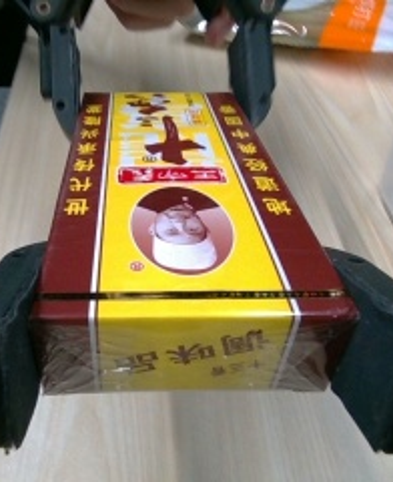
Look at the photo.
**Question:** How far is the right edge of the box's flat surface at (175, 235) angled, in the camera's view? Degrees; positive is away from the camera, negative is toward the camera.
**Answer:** 6

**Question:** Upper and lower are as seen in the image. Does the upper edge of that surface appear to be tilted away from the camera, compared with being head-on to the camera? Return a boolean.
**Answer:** True

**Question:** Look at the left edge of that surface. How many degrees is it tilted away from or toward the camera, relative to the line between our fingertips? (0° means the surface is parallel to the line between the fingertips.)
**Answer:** 0°

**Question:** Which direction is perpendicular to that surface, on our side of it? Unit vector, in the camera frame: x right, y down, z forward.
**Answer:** x=0.10, y=-0.77, z=-0.63

